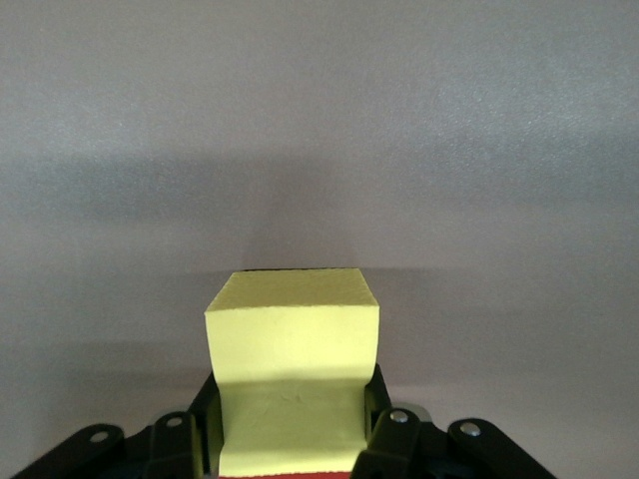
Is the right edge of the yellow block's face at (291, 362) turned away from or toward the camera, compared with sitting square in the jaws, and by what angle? 2 deg away
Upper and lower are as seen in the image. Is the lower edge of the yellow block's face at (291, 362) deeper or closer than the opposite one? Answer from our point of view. Deeper
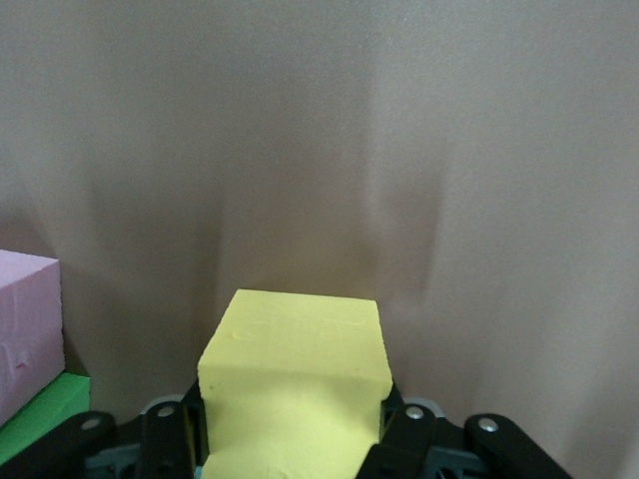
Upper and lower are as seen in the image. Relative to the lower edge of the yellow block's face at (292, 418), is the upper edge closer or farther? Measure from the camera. Closer
